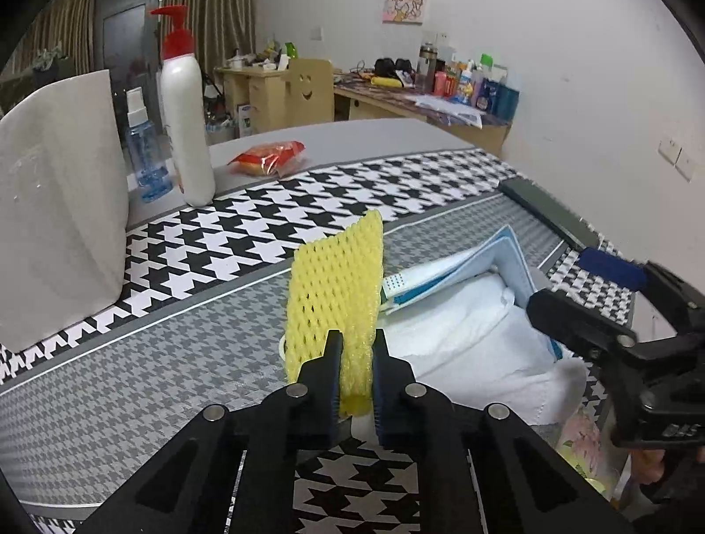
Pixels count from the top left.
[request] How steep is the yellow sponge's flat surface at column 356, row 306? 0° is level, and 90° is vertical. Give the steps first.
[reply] Normal (right, down, forward): [-0.45, -0.61, -0.65]
Up: [0.09, -0.69, -0.72]
Result: 32 degrees
